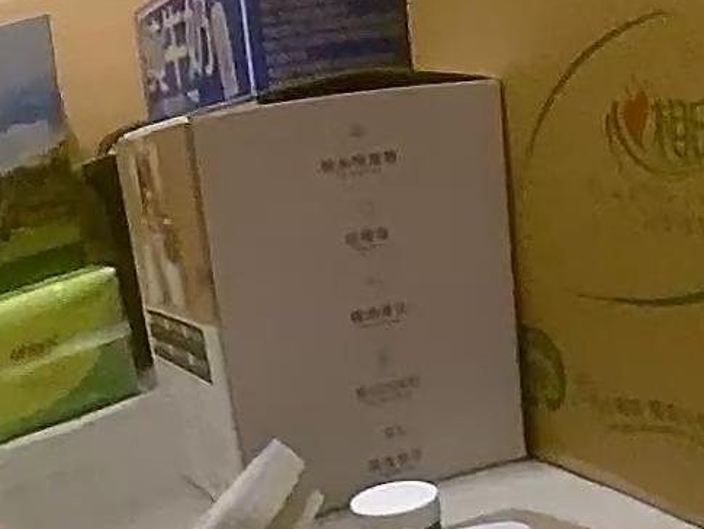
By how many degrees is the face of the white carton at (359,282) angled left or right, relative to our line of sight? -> Right by 23°.
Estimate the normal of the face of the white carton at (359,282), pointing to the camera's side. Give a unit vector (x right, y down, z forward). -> x=0.38, y=0.07, z=-0.92
